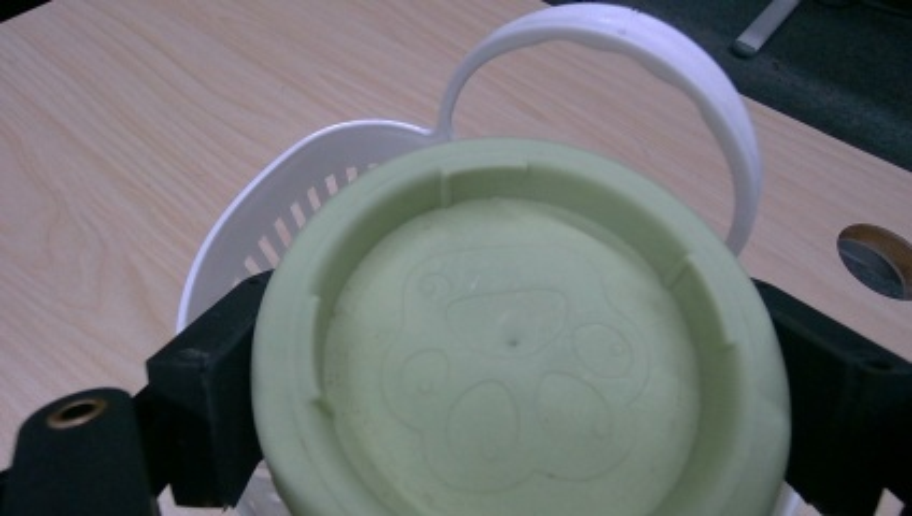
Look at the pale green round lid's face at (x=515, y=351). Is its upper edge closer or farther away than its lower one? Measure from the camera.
farther away
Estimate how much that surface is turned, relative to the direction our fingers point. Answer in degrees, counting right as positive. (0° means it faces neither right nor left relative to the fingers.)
1
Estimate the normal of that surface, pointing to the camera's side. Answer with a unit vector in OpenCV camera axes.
x=0.02, y=-0.46, z=-0.89
